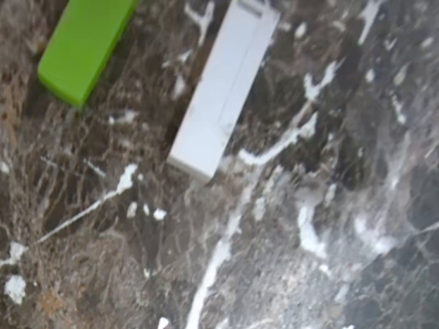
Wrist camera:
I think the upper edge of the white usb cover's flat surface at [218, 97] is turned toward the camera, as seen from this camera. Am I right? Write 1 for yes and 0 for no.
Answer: 0
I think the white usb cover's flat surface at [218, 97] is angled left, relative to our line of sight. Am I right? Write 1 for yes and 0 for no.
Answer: 0
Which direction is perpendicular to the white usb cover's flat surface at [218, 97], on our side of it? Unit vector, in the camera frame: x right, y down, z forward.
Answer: x=0.30, y=-0.29, z=-0.91
